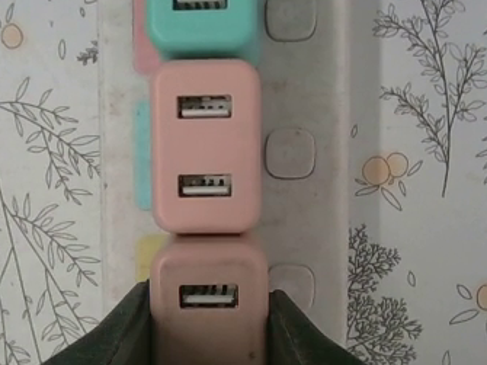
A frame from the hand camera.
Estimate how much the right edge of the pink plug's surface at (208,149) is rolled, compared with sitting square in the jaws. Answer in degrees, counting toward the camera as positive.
2

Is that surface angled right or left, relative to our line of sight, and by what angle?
3 degrees left

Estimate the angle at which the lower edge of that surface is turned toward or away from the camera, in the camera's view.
6 degrees toward the camera

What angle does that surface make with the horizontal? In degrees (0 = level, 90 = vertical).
3 degrees

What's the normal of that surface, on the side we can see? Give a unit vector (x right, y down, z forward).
x=0.01, y=-0.04, z=-1.00

